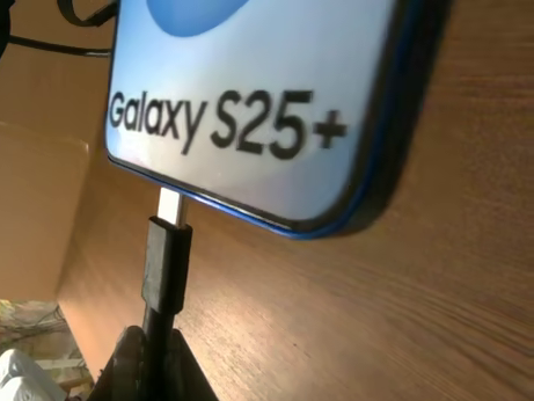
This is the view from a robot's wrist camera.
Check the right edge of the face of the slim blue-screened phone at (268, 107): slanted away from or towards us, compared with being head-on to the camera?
Towards
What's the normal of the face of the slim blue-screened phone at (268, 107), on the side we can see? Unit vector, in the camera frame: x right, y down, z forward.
[-0.64, 0.00, -0.77]
